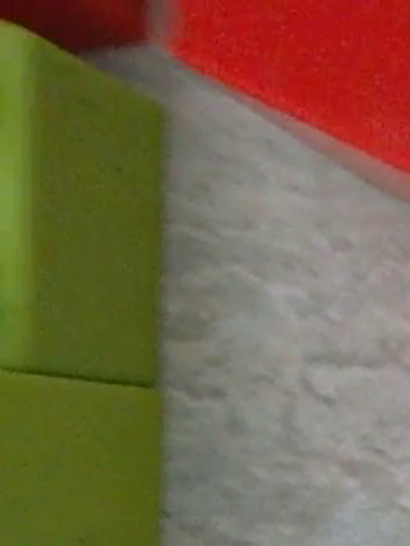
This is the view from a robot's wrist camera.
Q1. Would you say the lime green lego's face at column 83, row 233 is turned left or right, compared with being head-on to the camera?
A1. right

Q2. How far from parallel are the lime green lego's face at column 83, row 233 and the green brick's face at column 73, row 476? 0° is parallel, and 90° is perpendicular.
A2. 1°

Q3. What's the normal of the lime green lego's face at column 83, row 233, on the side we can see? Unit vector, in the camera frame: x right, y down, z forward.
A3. x=0.82, y=0.01, z=-0.57

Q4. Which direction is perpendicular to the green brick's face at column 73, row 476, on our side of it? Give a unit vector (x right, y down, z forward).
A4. x=0.82, y=0.00, z=-0.57

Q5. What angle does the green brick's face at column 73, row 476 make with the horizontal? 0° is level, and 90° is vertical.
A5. 90°

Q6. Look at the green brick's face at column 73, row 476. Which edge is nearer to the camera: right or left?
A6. left

